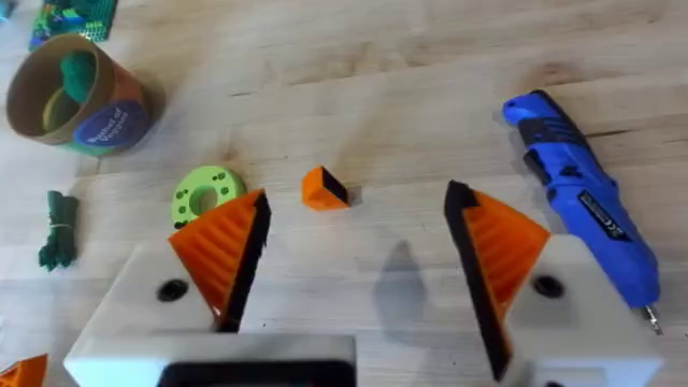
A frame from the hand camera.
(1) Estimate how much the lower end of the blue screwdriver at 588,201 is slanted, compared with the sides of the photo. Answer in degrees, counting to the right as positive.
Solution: 31
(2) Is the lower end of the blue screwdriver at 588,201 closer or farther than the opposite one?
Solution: Closer.
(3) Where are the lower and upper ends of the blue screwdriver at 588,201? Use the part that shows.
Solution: 666,332 and 522,92
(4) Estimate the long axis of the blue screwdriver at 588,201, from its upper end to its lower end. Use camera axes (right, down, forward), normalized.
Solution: (0.28, 0.88, -0.39)
